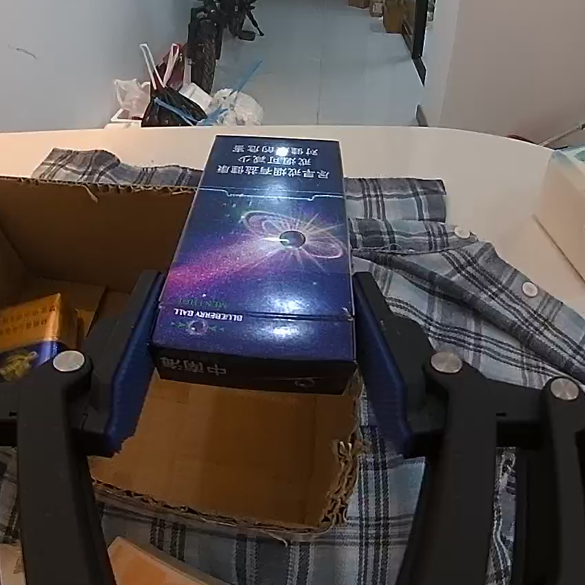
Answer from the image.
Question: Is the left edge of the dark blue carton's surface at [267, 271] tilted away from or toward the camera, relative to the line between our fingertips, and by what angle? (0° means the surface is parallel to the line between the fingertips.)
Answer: 1 degree away.

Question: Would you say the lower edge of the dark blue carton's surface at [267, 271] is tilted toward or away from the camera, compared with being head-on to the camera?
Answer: Toward.

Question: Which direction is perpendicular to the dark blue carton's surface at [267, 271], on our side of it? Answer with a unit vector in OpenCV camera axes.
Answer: (0.06, -0.59, -0.80)

